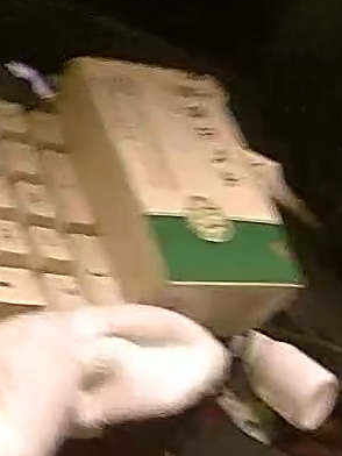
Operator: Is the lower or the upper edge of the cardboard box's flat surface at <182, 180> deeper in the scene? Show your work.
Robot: Normal (right, down, forward): (0.51, -0.55, -0.66)
Result: upper
